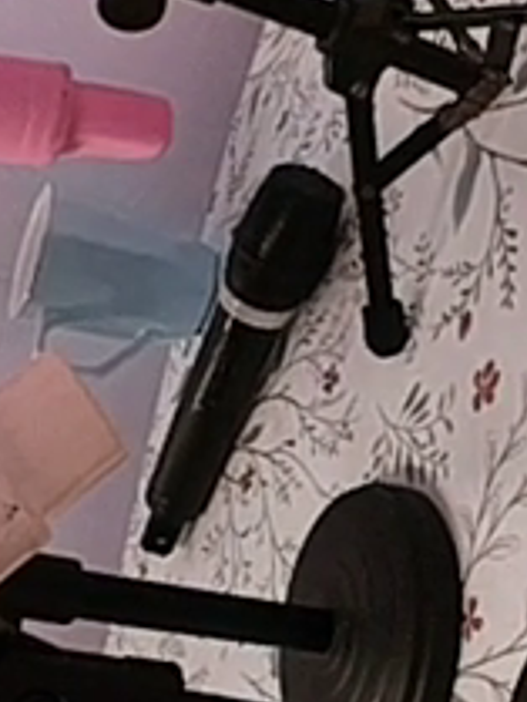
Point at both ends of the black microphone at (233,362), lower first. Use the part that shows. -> (155,554) and (318,173)
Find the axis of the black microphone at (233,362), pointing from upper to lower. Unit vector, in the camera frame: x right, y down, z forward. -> [-0.35, 0.77, 0.53]
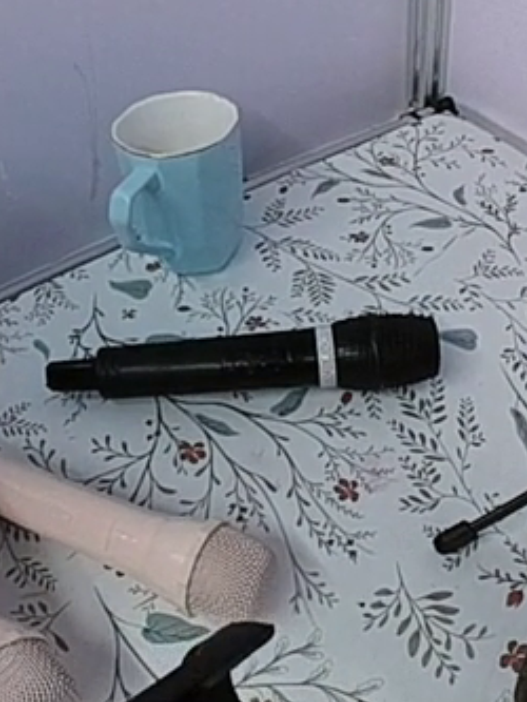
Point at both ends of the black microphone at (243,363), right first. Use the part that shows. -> (440,344) and (46,379)
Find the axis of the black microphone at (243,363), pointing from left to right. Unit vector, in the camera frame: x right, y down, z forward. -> [0.99, -0.09, -0.11]
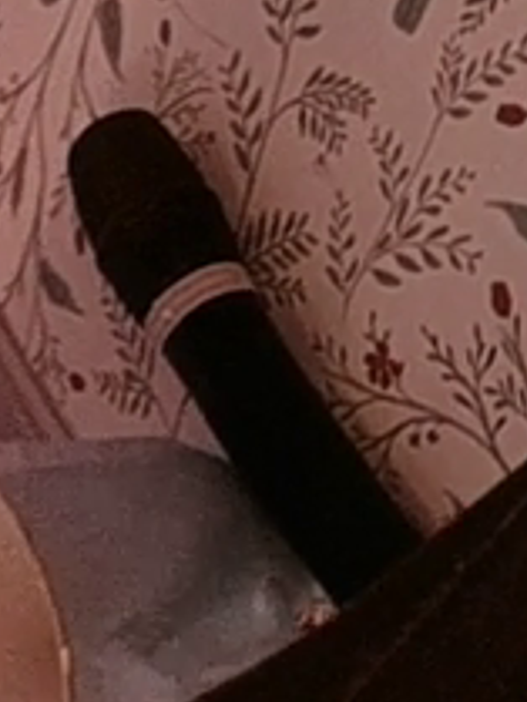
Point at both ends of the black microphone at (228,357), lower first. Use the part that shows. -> (382,577) and (98,121)
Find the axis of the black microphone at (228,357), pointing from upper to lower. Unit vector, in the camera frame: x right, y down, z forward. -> [0.52, 0.80, -0.29]
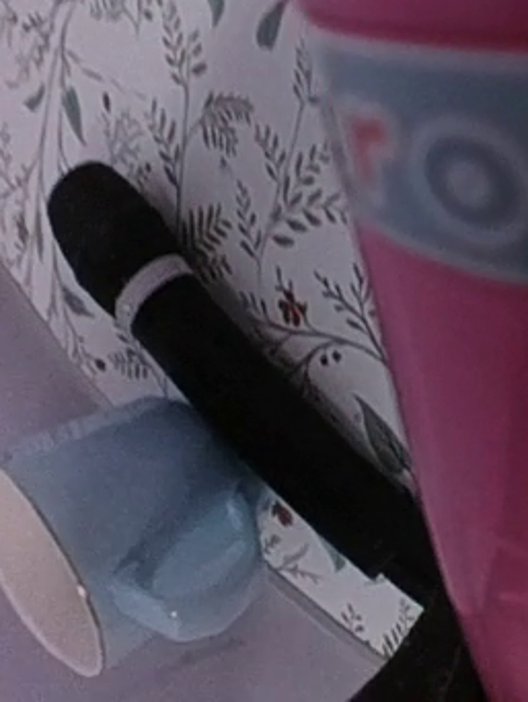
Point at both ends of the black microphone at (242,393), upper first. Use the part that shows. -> (69,171) and (445,585)
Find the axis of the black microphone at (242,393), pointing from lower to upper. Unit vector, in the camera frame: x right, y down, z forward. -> [-0.66, -0.70, 0.27]
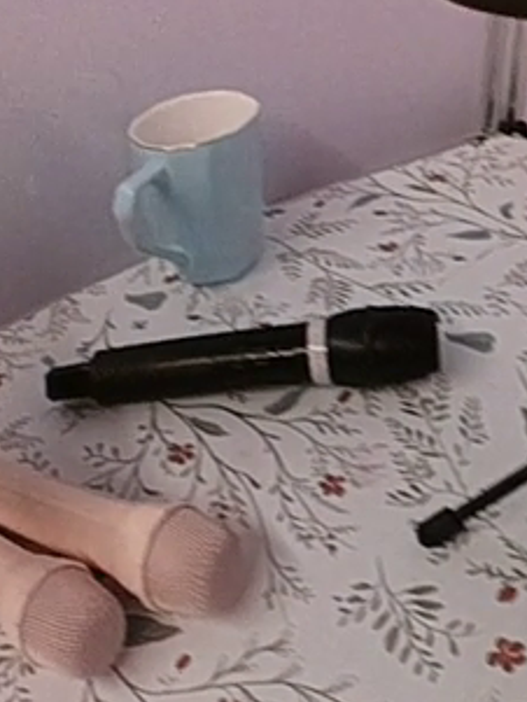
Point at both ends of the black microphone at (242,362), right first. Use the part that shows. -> (438,343) and (46,388)
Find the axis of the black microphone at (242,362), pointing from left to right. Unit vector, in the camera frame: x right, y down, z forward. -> [0.96, -0.09, -0.25]
